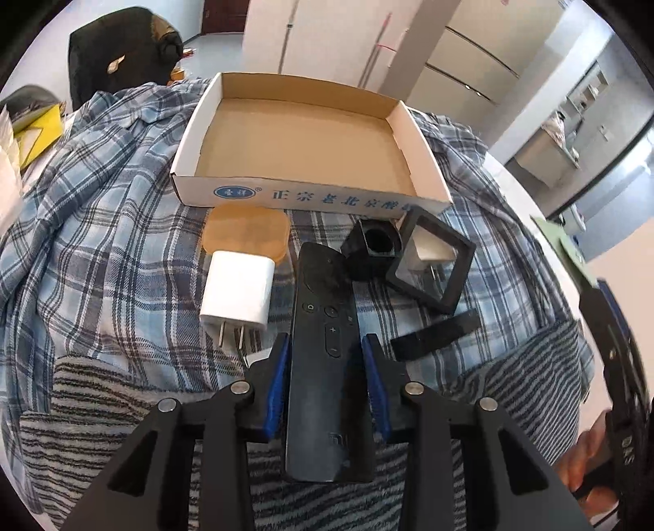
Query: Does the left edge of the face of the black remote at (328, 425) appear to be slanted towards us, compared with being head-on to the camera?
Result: Yes.
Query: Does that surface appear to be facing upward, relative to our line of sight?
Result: Yes.
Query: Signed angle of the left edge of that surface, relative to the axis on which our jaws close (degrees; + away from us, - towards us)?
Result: -19
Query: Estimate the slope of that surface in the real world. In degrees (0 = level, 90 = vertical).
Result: 30 degrees.
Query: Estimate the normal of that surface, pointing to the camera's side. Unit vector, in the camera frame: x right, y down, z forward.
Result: [0.34, -0.79, -0.51]
